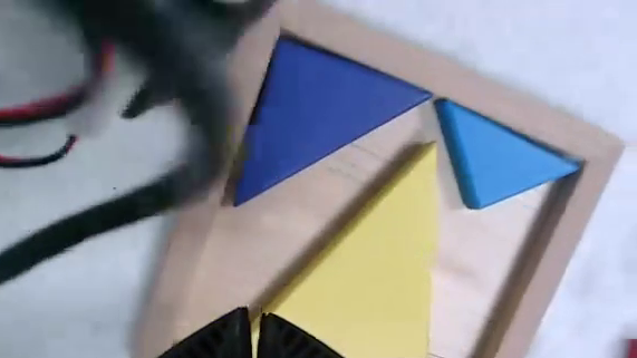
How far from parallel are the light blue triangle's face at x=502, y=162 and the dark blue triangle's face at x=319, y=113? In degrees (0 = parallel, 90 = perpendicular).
2°
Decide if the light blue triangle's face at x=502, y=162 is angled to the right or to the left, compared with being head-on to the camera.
To the right
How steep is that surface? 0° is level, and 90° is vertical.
1°
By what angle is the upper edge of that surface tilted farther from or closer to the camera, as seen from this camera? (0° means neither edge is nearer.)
Farther from the camera by 2°
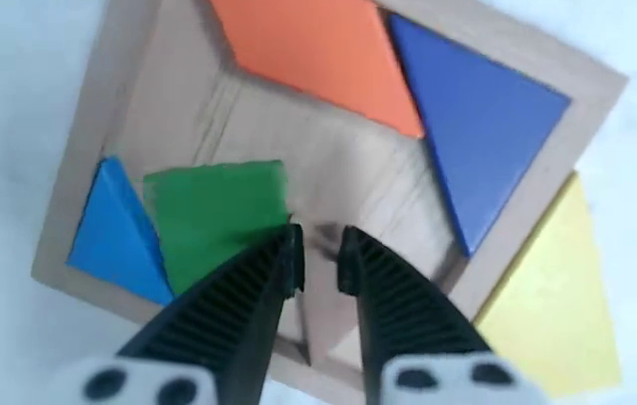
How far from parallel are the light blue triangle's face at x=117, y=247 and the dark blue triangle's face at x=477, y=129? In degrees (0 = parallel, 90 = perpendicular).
4°
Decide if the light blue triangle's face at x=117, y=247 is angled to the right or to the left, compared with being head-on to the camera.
To the left
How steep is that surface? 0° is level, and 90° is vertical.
2°
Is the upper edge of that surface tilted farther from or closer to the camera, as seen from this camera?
Closer to the camera
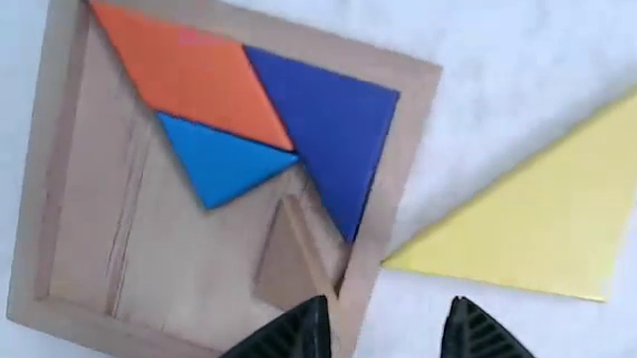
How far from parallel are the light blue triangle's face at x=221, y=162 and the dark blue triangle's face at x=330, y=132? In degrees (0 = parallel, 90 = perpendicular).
1°
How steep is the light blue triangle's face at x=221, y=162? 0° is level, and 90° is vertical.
1°
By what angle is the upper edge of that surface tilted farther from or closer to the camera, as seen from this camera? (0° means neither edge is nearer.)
Closer to the camera by 7°
